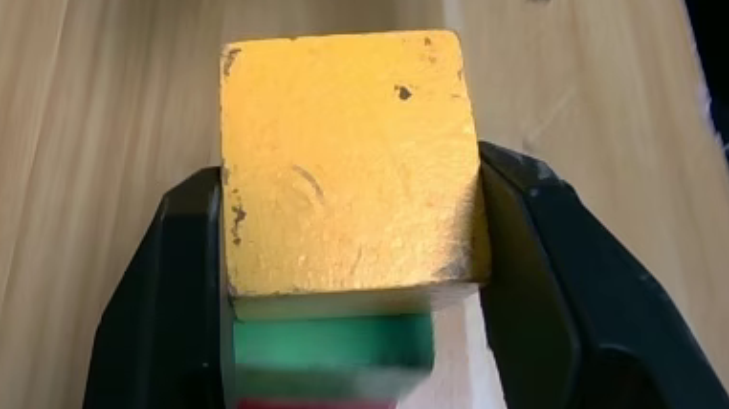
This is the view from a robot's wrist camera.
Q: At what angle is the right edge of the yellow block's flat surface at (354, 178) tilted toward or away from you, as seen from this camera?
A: away from me by 5°
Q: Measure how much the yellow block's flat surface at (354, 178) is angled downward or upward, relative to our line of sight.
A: upward by 15°
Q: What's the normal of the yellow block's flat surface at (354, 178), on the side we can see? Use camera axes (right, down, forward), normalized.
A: [0.09, -0.23, -0.97]
